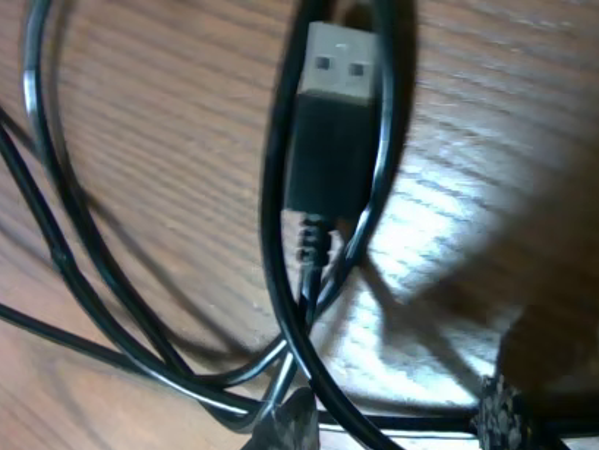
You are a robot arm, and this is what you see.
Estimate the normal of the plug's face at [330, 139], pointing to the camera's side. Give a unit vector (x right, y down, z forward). [-0.13, 0.15, -0.98]
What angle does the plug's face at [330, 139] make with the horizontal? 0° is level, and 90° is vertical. 29 degrees
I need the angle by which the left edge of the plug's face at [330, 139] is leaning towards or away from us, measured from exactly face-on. 4 degrees away
